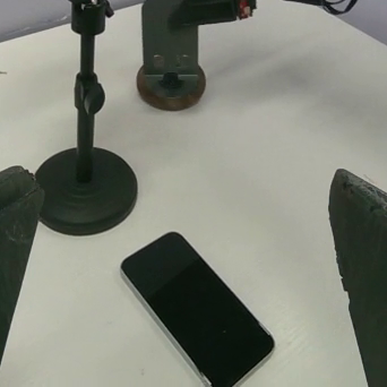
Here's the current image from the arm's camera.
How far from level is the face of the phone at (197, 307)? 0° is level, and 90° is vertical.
1°.

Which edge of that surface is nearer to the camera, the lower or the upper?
Lower.

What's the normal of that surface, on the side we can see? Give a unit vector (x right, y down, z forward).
[0.11, -0.64, -0.76]

